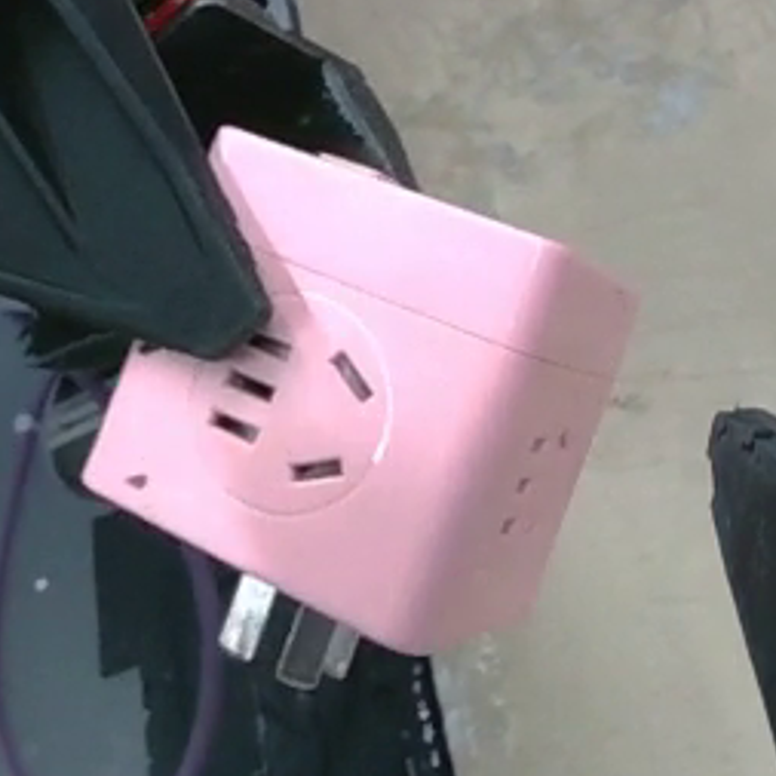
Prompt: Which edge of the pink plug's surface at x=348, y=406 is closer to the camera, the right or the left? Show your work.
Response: Normal (right, down, forward): [-0.36, -0.01, -0.93]
Result: right

